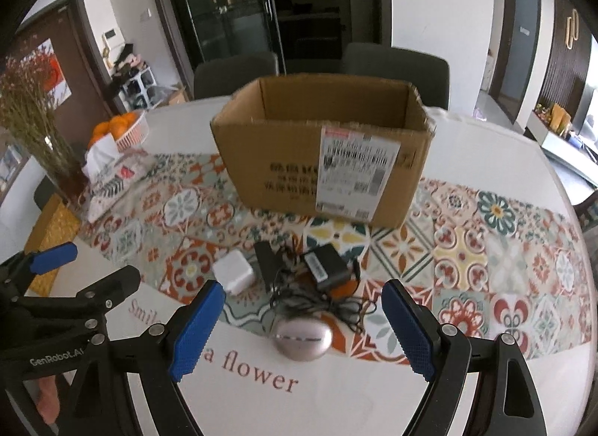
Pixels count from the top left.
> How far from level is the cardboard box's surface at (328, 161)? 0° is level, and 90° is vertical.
89 deg
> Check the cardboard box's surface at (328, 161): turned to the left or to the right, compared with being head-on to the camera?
left
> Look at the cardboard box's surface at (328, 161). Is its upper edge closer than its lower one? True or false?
true
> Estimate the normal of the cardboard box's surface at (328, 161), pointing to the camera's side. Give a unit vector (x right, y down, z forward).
x=-0.27, y=0.79, z=-0.54
